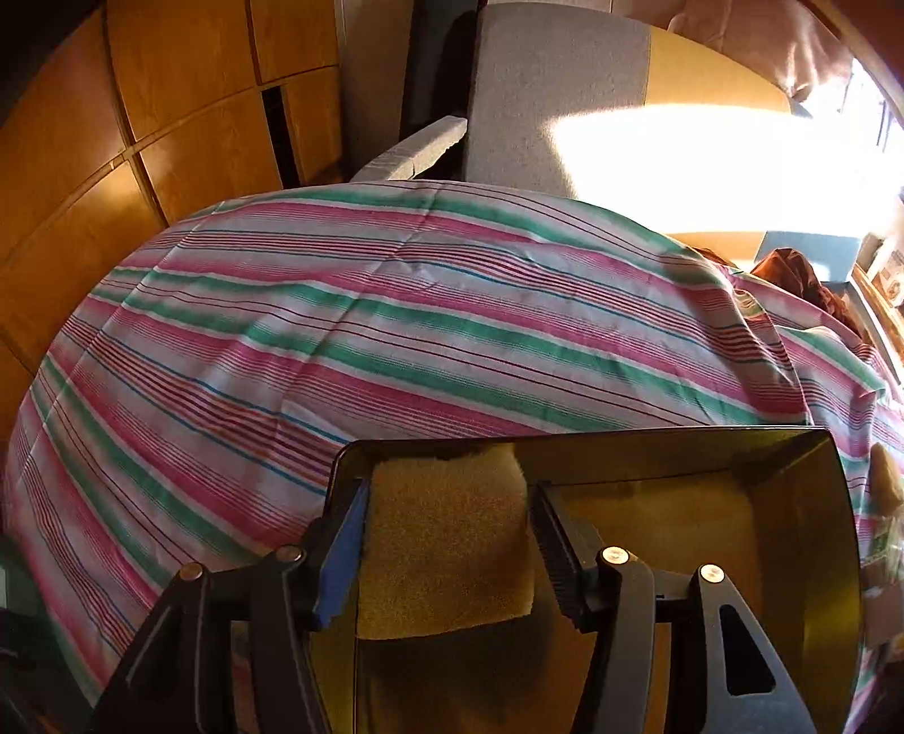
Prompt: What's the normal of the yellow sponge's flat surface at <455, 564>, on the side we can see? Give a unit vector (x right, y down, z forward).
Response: (-0.15, -0.27, -0.95)

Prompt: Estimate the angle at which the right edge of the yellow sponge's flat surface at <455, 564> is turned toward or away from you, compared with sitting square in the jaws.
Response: 10 deg toward.

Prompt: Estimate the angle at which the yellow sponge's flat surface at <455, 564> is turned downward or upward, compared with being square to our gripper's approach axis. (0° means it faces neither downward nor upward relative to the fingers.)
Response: 26 deg up.

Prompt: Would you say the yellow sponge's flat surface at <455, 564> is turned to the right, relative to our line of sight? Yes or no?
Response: No.

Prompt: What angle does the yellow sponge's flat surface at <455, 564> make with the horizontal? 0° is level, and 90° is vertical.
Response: 22 deg.

